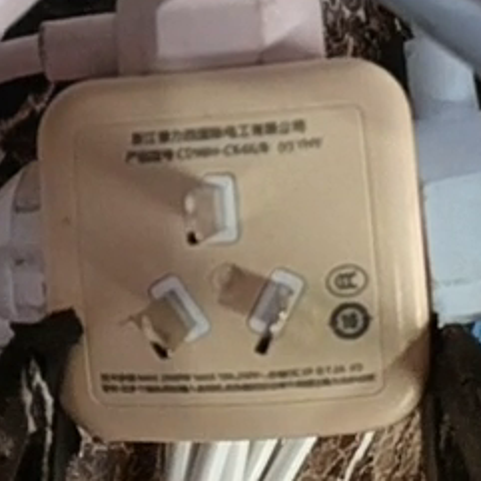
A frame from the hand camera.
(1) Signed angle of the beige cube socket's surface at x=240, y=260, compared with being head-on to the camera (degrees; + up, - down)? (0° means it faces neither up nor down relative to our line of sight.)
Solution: -7
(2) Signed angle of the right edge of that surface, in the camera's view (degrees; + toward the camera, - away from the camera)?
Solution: 5
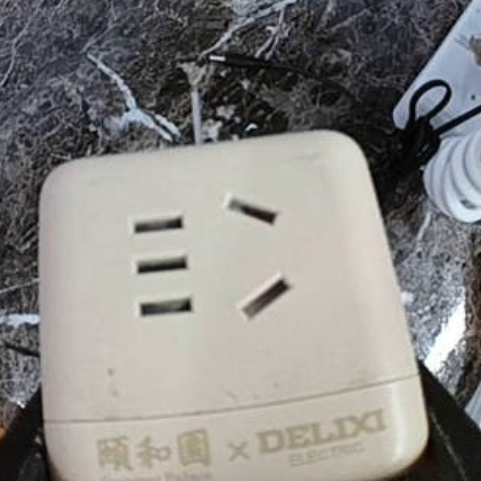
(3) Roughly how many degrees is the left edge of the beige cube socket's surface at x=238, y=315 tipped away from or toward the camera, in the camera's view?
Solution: 1° toward
